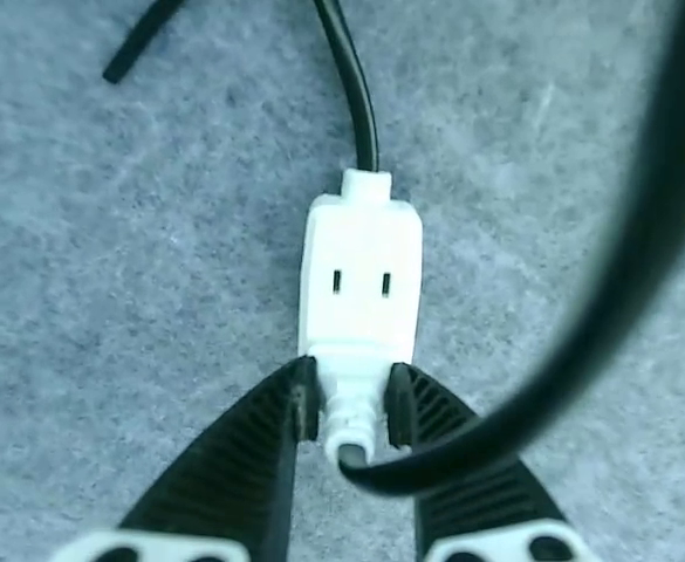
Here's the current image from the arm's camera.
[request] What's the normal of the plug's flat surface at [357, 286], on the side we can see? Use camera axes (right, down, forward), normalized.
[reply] (-0.04, 0.28, -0.96)
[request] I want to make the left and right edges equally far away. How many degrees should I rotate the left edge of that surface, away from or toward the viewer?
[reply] Turn it toward the viewer by 1 deg
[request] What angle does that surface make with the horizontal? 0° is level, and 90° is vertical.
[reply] 2 deg
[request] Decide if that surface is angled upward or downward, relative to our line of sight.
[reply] Downward
